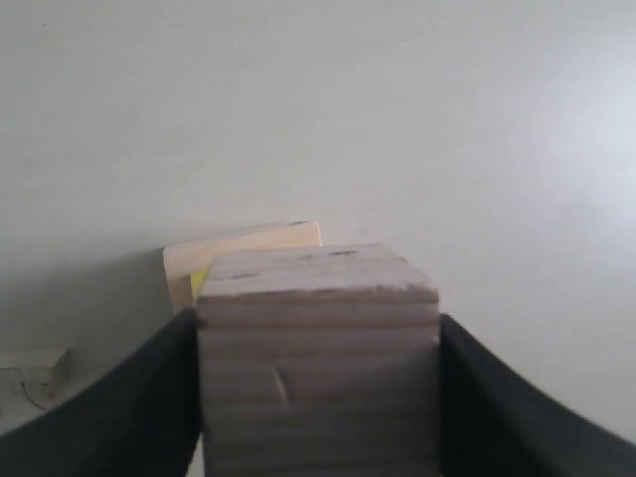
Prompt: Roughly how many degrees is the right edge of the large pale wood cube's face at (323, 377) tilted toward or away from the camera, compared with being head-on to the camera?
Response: 8 degrees away from the camera

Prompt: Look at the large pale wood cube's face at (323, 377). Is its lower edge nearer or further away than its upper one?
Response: further away

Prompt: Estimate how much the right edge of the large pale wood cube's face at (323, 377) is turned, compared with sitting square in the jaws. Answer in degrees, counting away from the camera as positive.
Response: 6

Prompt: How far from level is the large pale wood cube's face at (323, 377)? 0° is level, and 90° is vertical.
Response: 12 degrees

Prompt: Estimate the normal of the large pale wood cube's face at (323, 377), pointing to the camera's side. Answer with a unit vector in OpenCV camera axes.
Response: (0.12, 0.15, -0.98)

